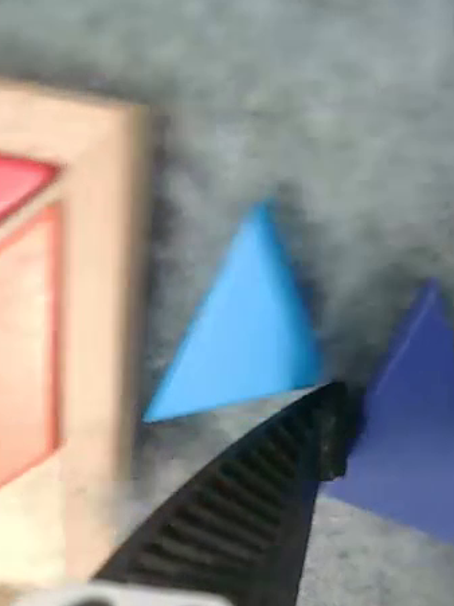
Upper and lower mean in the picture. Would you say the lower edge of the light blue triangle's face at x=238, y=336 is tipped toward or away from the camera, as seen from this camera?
away

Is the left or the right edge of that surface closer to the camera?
right

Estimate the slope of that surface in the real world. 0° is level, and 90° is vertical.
1 degree

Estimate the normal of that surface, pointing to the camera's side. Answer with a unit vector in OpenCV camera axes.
x=-0.27, y=0.41, z=-0.87

